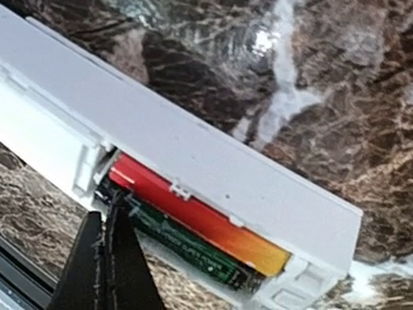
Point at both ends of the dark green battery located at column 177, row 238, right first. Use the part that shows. column 256, row 291 and column 102, row 182
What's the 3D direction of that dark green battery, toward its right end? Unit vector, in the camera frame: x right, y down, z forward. (0.82, 0.58, 0.03)
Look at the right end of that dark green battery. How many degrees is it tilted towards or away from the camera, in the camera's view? 5 deg away
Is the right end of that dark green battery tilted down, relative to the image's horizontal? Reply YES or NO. YES
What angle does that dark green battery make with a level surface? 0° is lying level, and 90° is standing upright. 2 deg
